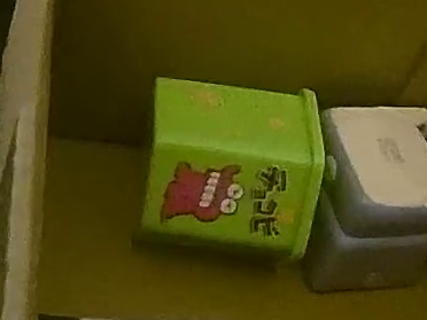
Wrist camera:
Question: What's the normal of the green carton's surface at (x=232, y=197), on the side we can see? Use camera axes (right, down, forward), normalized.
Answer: (0.10, 0.32, -0.94)

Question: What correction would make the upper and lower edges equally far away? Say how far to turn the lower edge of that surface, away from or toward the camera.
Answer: Turn it 21 deg toward the camera

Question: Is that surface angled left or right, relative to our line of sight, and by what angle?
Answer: 7 deg right

